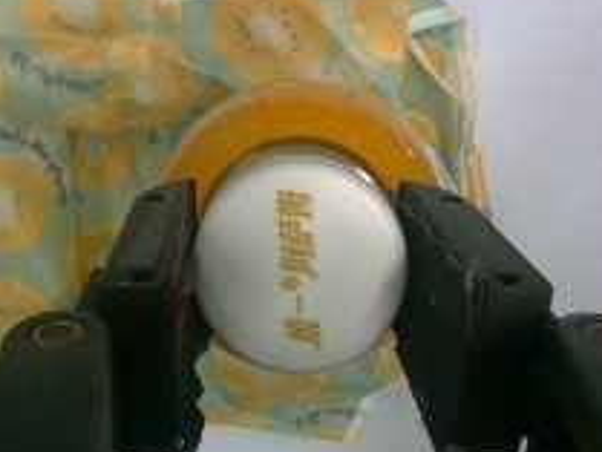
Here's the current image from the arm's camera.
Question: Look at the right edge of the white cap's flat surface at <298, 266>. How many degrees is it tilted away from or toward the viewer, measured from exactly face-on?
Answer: 1° away from the viewer

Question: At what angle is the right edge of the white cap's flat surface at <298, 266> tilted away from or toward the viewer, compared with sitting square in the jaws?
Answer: 5° toward the viewer

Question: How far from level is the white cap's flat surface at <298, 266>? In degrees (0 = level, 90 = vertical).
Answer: 7°

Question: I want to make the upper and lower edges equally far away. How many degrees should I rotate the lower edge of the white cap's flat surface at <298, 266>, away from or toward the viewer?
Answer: turn it 17° toward the viewer

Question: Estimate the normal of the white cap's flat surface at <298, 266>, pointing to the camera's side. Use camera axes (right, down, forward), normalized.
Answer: (0.01, 0.22, -0.97)

